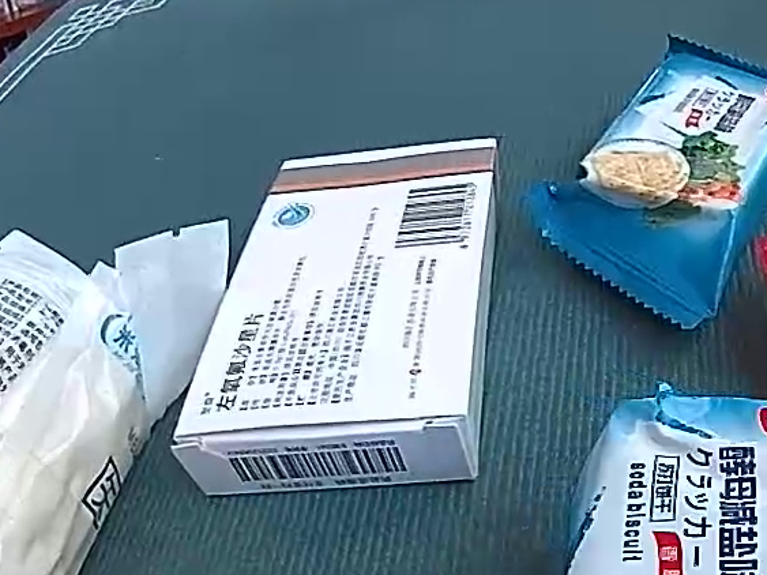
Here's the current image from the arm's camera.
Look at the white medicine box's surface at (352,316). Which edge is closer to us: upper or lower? The lower edge.
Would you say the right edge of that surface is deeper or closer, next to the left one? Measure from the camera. Closer.
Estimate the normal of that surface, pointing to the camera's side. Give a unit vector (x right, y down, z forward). (-0.21, -0.76, -0.61)
